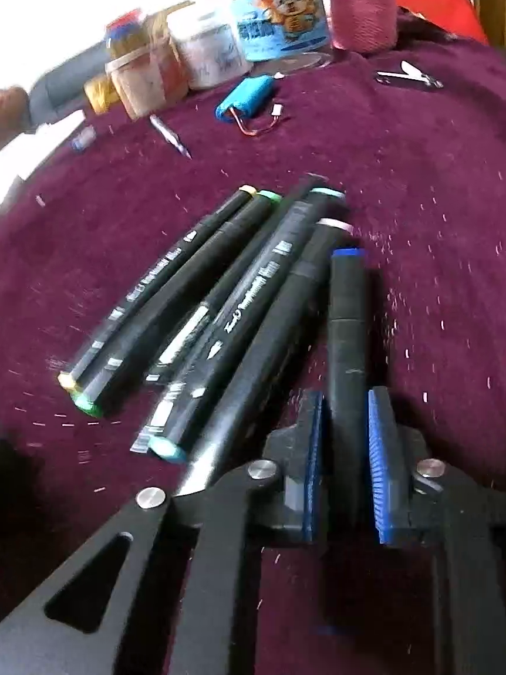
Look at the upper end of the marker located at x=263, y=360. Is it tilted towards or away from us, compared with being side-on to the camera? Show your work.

Ends: upper x=341, y=221; lower x=190, y=501
Axis, lower to upper (right, down, forward): [0.48, -0.82, 0.32]
Result: Away from us.

